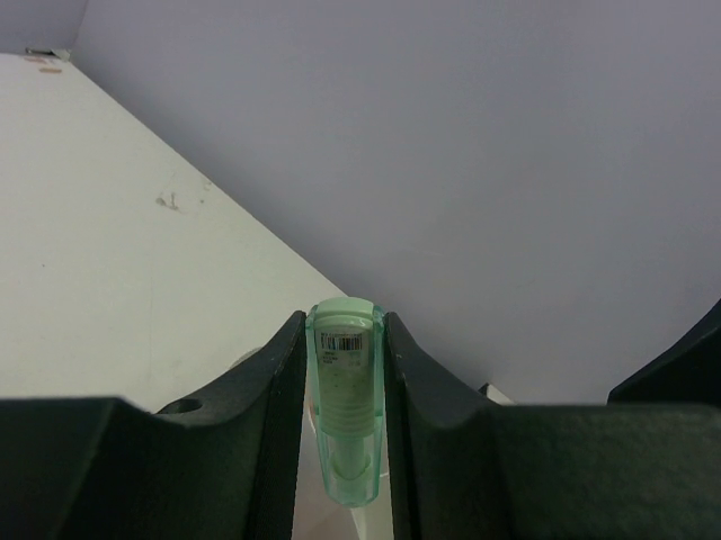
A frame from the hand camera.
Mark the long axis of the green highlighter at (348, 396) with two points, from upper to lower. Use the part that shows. (344, 297) and (353, 507)
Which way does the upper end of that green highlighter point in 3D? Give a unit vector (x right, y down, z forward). [-0.02, -0.92, -0.40]
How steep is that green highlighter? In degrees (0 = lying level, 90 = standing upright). 53 deg.
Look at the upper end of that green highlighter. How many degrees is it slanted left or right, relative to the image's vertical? 2 deg left.
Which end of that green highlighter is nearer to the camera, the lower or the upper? Upper.
